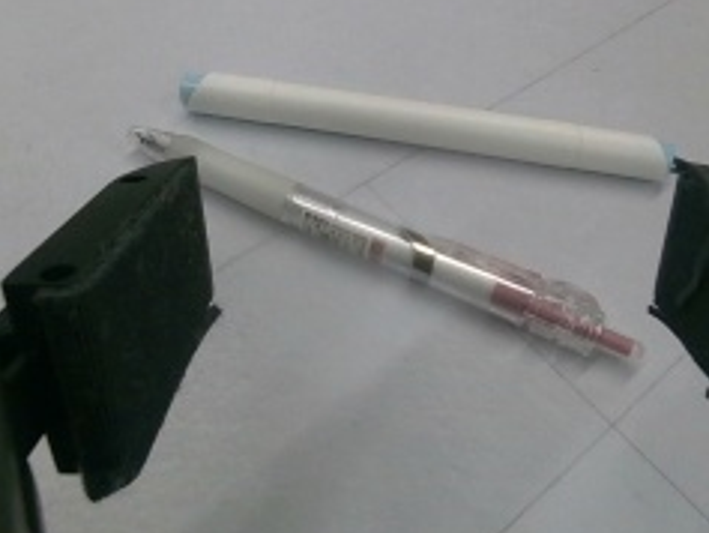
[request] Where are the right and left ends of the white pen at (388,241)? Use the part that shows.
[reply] (641,348) and (131,134)
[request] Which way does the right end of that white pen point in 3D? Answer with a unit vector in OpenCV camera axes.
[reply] x=0.89, y=0.39, z=-0.24
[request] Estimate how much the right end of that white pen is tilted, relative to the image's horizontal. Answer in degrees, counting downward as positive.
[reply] 23
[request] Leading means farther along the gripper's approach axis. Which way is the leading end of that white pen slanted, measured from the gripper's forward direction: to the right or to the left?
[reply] Left.
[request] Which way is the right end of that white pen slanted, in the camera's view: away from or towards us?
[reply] Towards.
